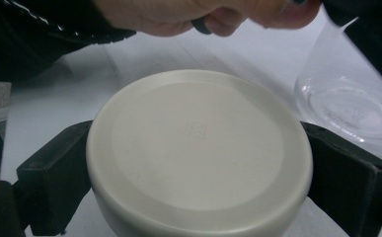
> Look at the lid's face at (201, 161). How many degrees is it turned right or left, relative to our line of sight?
Right by 7°
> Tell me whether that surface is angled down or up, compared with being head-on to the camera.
Up
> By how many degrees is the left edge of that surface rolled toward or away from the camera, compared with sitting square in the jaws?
Away by 1°
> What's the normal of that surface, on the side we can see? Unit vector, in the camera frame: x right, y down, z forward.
x=0.06, y=-0.67, z=-0.74
